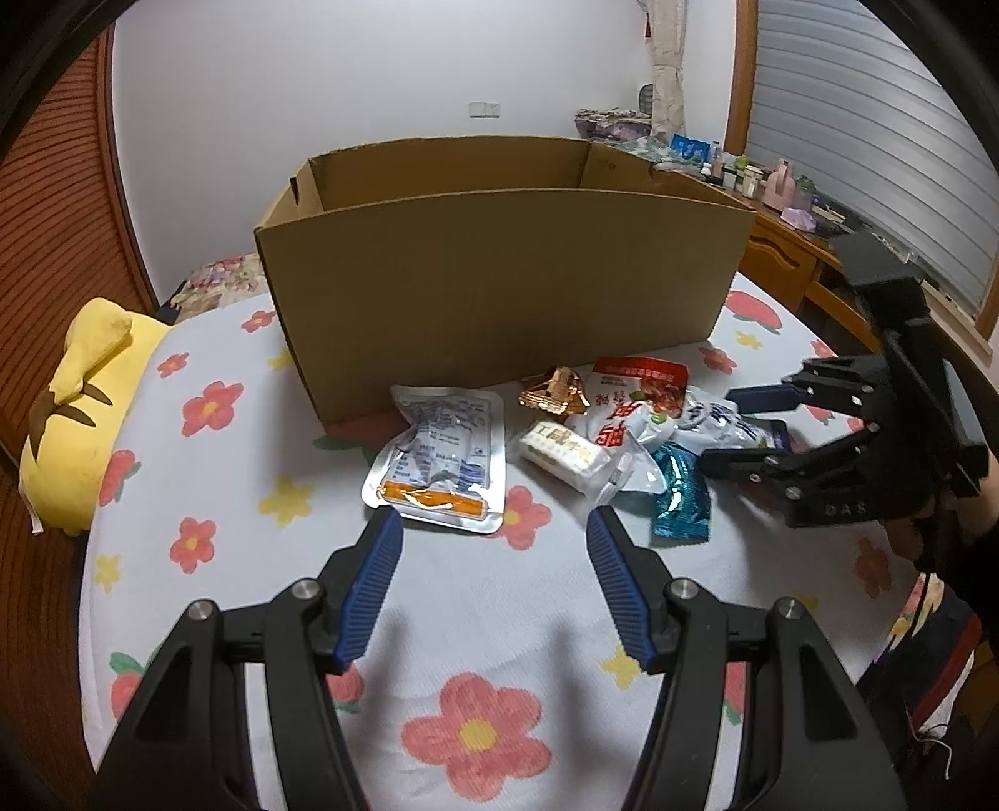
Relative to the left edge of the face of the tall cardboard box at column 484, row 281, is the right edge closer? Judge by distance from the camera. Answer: No.
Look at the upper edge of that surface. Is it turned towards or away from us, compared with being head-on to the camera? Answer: Towards us.
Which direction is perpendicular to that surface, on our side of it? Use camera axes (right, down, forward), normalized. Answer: x=0.34, y=0.72, z=-0.61
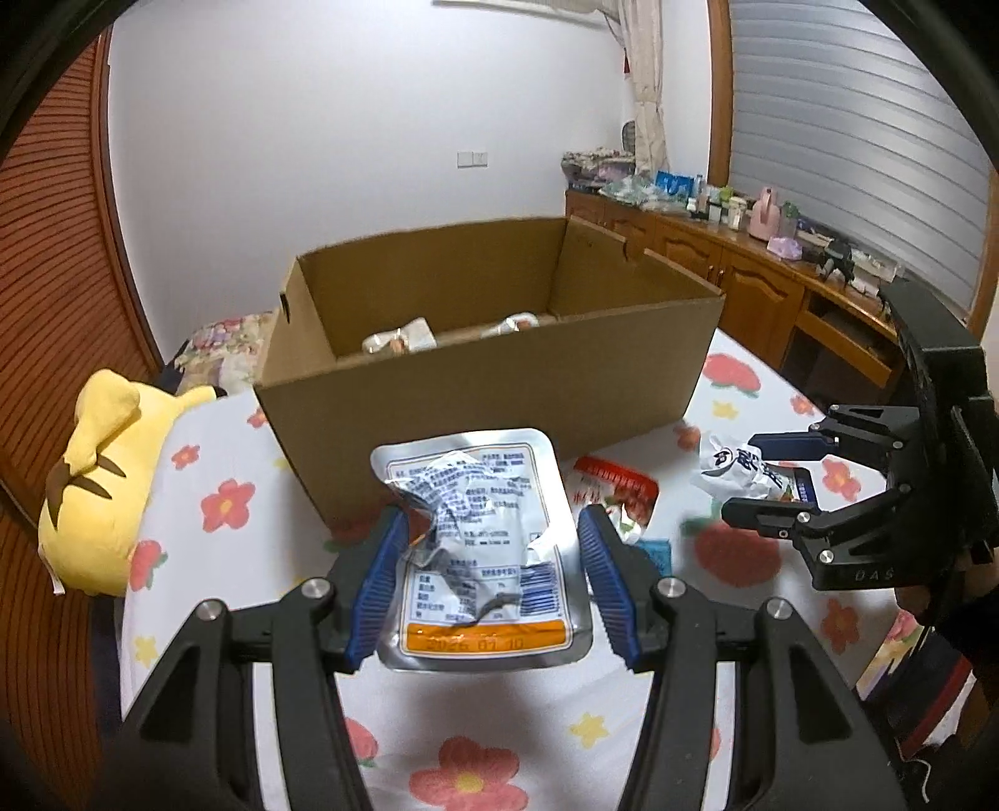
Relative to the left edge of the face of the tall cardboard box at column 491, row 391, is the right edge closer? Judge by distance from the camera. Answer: No.
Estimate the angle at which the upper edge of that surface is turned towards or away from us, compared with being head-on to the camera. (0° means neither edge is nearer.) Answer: 41° towards us.
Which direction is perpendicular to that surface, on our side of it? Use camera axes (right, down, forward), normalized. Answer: x=0.37, y=0.64, z=-0.68
